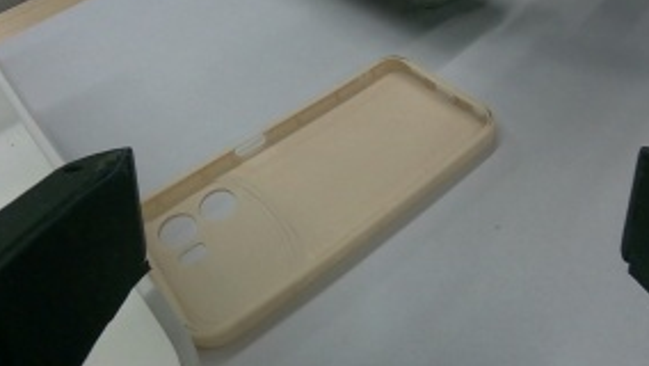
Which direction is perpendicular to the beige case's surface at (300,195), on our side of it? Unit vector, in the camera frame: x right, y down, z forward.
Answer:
x=-0.12, y=-0.62, z=-0.77
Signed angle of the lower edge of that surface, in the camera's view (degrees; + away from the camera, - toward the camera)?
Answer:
-38
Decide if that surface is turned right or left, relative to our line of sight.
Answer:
Left
